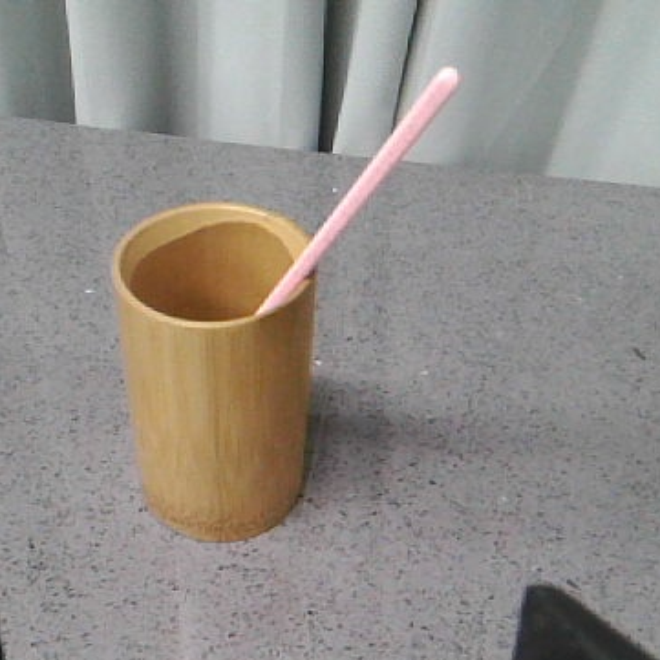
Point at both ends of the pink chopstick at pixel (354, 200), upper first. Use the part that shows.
(456, 69) and (261, 319)

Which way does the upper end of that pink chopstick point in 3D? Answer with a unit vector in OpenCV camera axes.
(0.53, -0.61, -0.59)

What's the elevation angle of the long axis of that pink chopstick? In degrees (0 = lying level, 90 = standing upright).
62 degrees

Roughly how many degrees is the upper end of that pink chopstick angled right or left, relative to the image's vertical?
right by 38 degrees

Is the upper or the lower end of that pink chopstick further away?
the lower end

